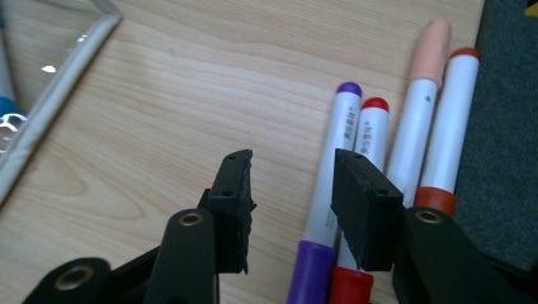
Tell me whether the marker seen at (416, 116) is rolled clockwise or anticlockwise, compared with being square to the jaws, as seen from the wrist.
clockwise

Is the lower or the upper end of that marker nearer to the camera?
lower

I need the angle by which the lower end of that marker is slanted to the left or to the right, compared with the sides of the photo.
13 degrees left

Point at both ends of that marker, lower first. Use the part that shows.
(396, 203) and (438, 18)

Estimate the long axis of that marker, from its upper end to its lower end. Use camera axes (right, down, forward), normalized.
(-0.34, 0.90, -0.26)

